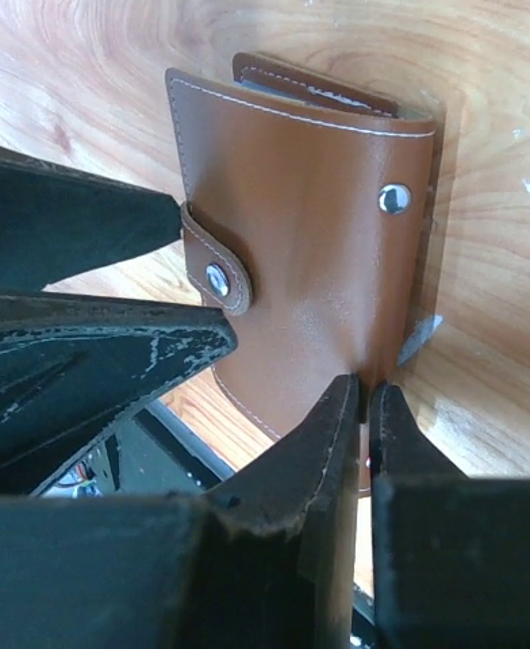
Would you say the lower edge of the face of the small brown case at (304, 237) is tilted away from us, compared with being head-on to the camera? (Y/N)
Y
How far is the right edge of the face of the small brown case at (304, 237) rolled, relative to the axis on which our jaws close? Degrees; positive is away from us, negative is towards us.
-38
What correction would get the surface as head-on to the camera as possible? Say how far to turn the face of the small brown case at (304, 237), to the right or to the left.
Turn it 49° to the right
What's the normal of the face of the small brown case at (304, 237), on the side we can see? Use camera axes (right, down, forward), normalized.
[-0.76, 0.39, -0.53]
